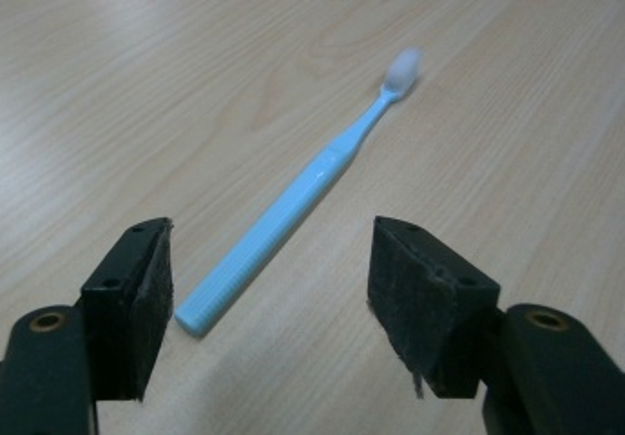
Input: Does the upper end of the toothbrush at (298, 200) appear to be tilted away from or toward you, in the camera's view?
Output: Away from me.
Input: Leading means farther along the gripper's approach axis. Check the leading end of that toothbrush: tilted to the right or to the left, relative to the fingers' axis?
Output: To the right.
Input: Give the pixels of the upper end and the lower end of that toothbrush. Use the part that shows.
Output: (424, 55) and (184, 329)
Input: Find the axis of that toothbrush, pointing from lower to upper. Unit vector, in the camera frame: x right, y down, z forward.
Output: x=0.55, y=-0.67, z=0.51
